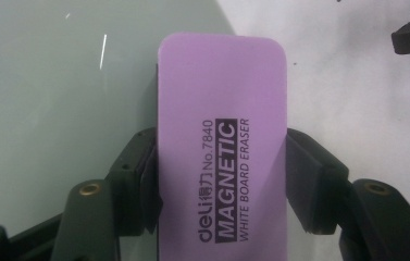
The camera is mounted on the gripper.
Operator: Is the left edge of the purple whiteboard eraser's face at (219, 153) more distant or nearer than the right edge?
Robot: Nearer.
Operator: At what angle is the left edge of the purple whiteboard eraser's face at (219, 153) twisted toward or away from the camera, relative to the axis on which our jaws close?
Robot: 7 deg toward the camera.
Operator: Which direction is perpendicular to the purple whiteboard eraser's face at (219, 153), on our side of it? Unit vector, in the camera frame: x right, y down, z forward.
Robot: (0.16, -0.07, -0.98)
